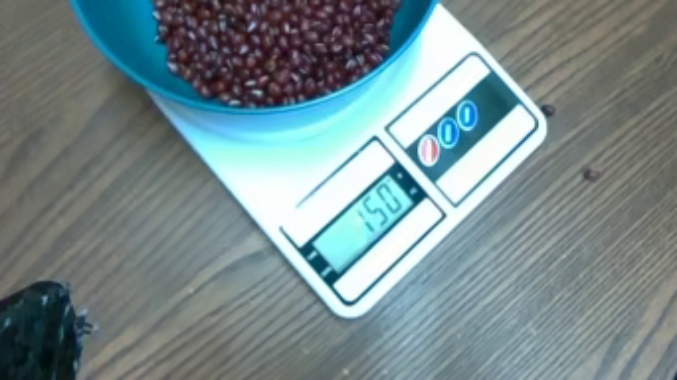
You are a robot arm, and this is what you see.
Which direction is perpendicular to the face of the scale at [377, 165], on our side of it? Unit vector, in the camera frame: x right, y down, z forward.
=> (0.08, -0.08, -0.99)
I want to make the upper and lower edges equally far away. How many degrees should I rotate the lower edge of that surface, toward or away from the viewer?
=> turn it away from the viewer by 7 degrees
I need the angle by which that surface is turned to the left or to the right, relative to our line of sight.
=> right by 8 degrees
